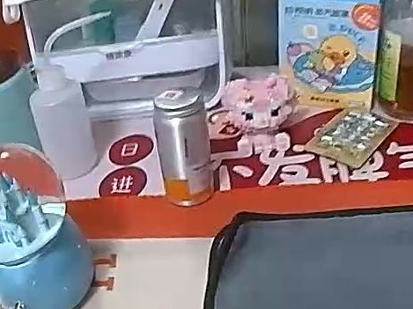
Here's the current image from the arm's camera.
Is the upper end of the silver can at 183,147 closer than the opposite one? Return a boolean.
True
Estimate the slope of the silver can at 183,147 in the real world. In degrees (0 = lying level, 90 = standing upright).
82°.
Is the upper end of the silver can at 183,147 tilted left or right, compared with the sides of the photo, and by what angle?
6° left.
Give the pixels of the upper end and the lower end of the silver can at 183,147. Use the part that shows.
178,88 and 190,206
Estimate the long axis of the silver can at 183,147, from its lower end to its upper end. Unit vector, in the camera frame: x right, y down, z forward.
(-0.08, -0.89, -0.45)
